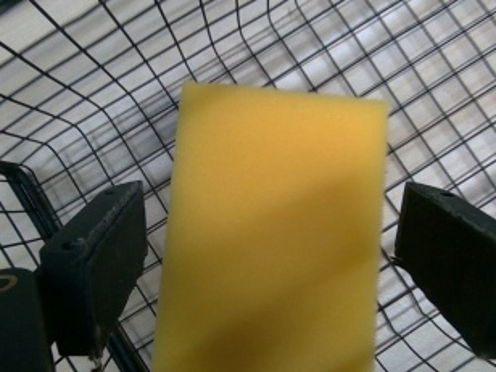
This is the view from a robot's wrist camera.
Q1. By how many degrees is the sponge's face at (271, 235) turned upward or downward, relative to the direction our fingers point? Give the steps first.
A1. Normal (right, down, forward): (0.02, -0.07, -1.00)
Fingers: (-0.02, -0.32, 0.95)
Result: 23° up

